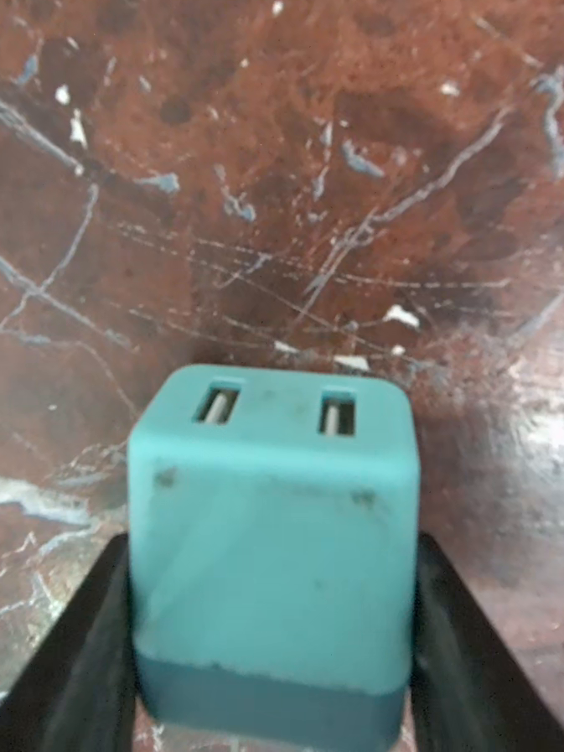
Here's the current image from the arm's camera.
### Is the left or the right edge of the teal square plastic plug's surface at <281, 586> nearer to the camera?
Right

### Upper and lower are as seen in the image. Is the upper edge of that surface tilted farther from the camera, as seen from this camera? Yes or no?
No

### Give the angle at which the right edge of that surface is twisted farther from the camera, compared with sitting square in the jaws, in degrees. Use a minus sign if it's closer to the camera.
-9

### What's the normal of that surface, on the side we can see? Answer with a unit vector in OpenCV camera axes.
x=-0.14, y=0.38, z=-0.91

